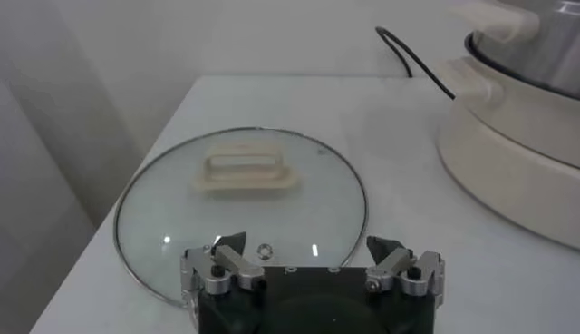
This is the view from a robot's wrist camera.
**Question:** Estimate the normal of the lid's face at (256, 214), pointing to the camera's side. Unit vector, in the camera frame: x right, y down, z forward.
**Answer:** [0.02, -0.77, -0.64]

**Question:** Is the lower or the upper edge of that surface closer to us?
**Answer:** The lower edge.

